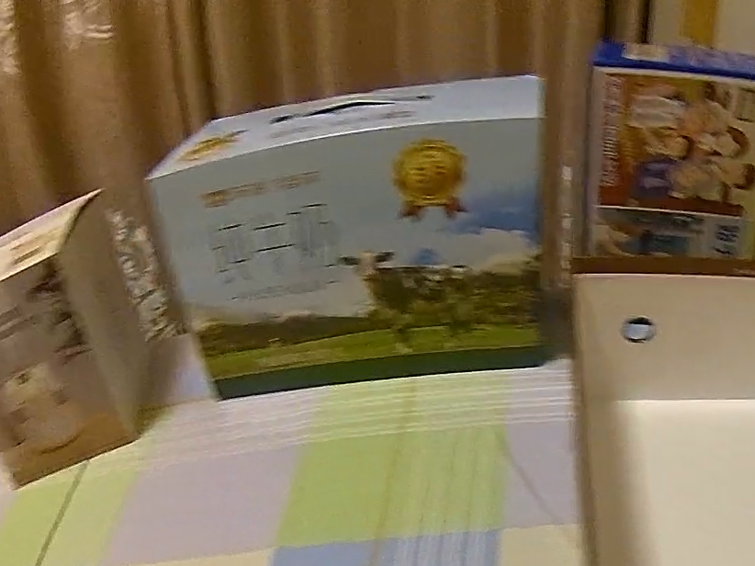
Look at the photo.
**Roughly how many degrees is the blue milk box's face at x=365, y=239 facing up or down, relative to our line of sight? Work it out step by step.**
Normal (right, down, forward): (-0.15, 0.47, -0.87)
Result: Down by 25 deg

